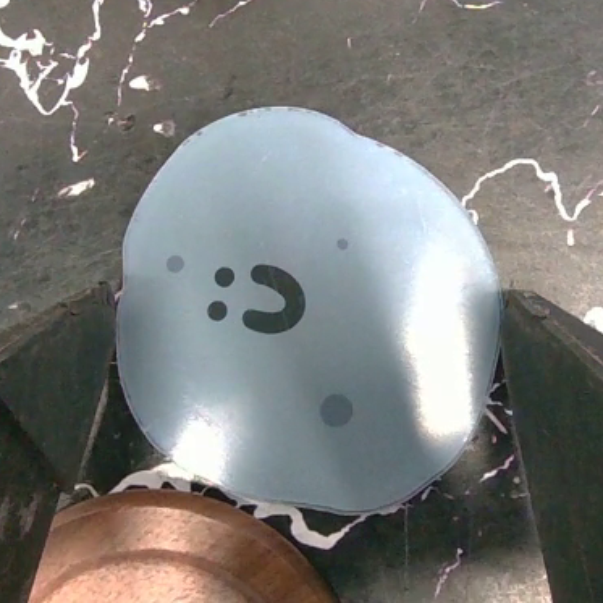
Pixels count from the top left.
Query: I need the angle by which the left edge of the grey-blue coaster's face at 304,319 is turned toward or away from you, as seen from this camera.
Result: away by 5 degrees
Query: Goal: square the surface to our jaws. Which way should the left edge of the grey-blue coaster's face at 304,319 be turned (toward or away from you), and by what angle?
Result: turn it toward me by 3 degrees
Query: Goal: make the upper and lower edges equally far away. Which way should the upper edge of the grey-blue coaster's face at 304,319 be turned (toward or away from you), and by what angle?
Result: 0 degrees
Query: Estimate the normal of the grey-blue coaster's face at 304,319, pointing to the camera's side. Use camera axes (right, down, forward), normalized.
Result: [-0.09, -0.03, -1.00]
